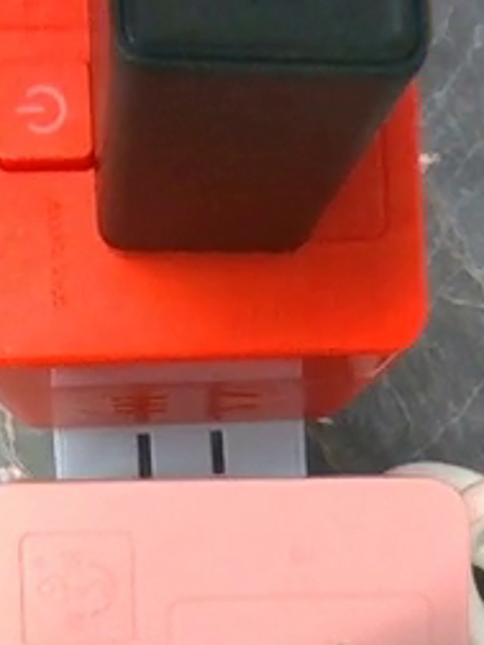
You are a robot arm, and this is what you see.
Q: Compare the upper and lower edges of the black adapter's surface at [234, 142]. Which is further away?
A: Lower.
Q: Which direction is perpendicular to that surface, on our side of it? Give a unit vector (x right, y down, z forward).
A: [0.03, 0.97, -0.24]
